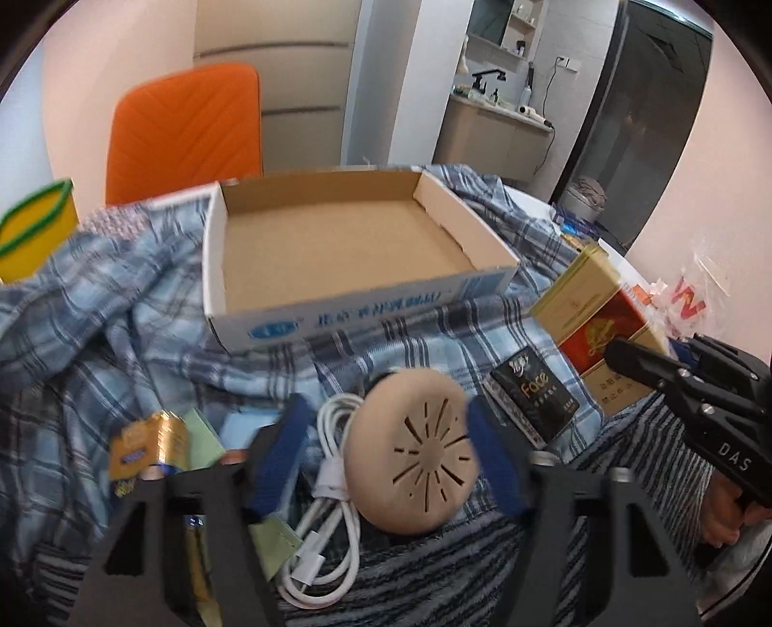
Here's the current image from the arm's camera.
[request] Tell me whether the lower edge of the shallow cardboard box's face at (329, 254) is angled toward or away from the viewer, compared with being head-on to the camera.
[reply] toward the viewer
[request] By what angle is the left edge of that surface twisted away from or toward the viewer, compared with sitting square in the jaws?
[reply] 10° toward the viewer
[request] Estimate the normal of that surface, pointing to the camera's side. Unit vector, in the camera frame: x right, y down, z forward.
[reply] [0.19, -0.63, -0.75]
